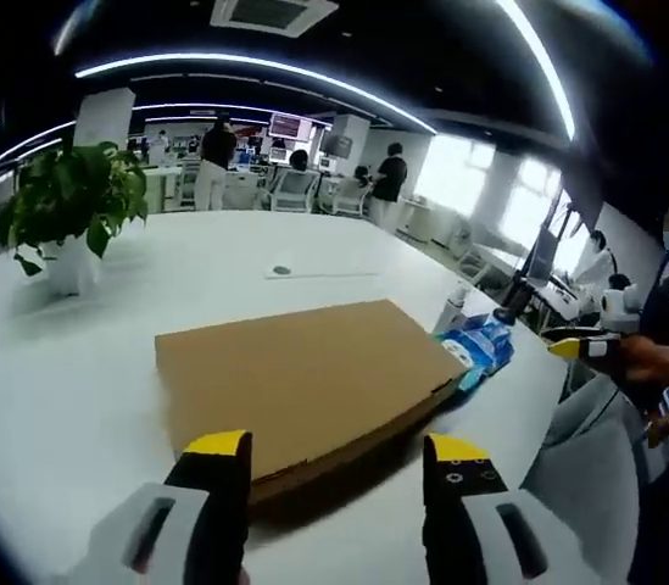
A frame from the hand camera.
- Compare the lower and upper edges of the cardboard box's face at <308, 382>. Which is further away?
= Upper.
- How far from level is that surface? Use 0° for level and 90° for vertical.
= 2°.
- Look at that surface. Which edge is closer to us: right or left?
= Left.
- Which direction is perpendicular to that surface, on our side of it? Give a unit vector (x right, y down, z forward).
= x=0.19, y=-0.86, z=-0.47
